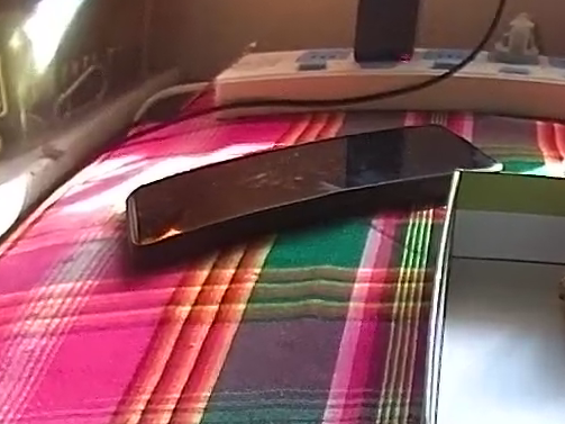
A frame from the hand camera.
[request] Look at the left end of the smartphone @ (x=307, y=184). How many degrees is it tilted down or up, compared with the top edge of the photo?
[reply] Down by 13°.
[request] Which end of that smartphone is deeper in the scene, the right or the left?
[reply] Right.
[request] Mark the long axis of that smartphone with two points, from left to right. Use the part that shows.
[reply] (x=125, y=236) and (x=494, y=154)
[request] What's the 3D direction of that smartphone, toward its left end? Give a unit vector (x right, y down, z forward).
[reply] (-0.96, 0.18, -0.21)
